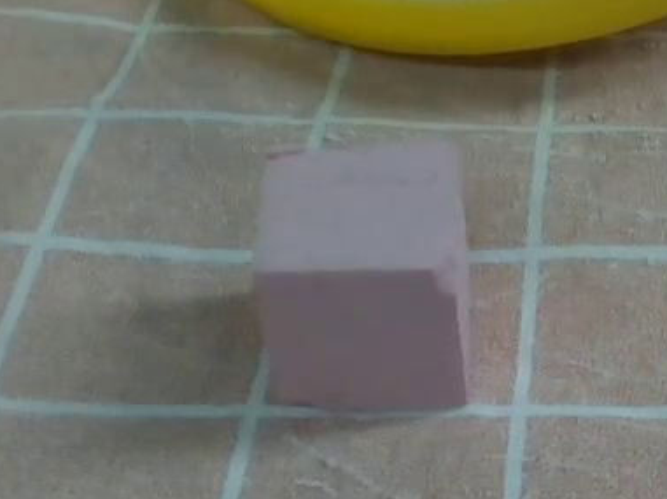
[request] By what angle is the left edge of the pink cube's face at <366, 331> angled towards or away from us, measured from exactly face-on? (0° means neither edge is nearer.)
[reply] Away from us by 8°
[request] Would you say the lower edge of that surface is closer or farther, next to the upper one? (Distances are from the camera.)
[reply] Farther
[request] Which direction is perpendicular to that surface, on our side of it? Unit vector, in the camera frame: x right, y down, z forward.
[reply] [-0.12, 0.67, -0.73]
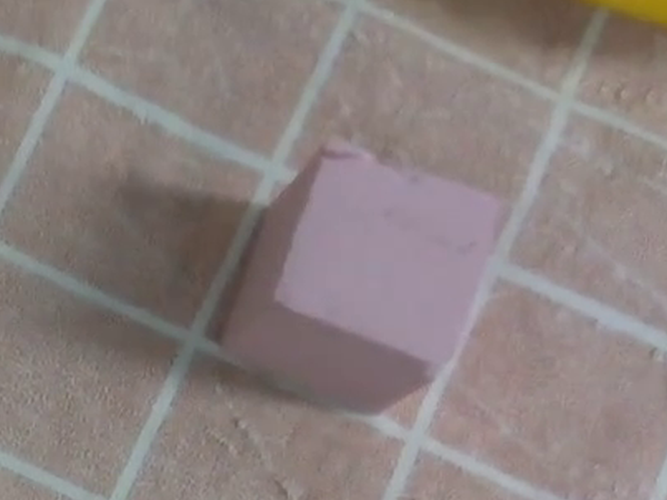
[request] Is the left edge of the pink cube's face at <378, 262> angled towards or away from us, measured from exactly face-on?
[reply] Towards us
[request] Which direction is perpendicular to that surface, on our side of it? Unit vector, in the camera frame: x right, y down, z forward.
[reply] [0.34, -0.35, -0.87]
